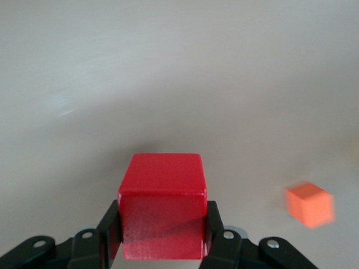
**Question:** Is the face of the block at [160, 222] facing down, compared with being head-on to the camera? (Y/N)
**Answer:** Y

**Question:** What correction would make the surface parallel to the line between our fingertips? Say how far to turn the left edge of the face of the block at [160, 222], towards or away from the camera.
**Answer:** turn it towards the camera by 2 degrees

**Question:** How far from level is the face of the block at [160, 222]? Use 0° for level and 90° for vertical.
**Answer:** 16 degrees

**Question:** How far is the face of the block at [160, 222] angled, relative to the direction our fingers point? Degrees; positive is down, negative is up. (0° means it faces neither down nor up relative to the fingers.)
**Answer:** 9

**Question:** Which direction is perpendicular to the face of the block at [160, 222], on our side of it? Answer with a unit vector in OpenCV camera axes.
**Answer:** [-0.02, 0.29, -0.96]

